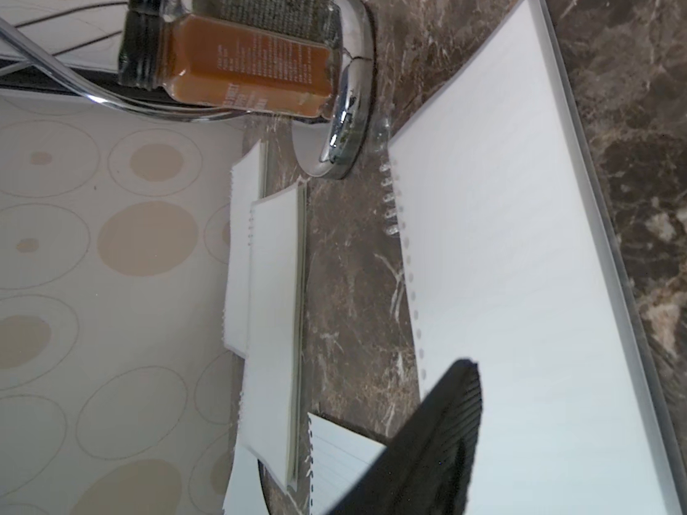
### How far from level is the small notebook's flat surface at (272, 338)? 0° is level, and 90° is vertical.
2 degrees

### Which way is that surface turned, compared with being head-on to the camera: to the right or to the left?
to the left

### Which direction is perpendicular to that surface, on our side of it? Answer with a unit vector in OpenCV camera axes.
[-0.94, 0.04, -0.34]

